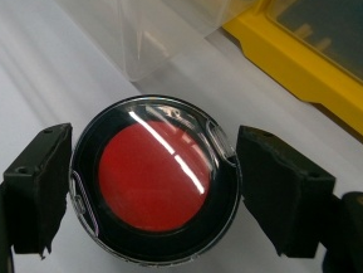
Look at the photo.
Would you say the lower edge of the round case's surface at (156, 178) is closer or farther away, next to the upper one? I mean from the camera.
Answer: closer
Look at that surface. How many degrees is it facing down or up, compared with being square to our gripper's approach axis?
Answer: up by 40°
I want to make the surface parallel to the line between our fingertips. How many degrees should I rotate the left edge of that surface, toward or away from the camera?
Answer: turn it toward the camera by 3°
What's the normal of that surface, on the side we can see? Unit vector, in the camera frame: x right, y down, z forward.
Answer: x=0.14, y=-0.32, z=-0.94
